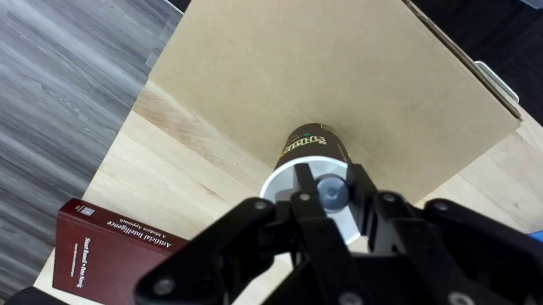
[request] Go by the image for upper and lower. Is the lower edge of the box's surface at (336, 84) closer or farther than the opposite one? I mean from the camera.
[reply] farther
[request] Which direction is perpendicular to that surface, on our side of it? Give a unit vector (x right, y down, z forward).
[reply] [-0.09, 0.44, -0.89]
